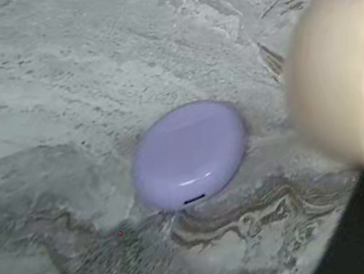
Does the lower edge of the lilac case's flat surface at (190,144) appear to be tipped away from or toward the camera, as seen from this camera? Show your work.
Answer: Normal (right, down, forward): (-0.17, -0.56, -0.81)
Result: Toward the camera
